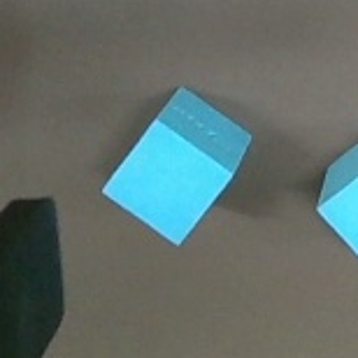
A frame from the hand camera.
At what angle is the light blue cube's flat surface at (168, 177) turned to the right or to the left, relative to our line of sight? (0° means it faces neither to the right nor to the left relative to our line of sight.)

19 degrees to the left.

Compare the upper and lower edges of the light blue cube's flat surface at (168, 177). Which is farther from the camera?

The lower edge.

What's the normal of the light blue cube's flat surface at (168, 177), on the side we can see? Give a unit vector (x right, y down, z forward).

x=-0.29, y=0.38, z=-0.88

